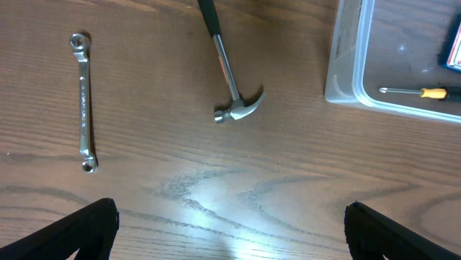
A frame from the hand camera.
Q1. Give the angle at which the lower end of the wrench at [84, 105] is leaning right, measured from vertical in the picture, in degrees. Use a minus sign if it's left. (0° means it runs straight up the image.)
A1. 2

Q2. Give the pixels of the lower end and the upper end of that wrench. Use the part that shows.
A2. [87, 173] and [82, 33]

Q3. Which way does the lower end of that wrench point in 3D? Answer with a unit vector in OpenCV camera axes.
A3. x=0.05, y=1.00, z=-0.01

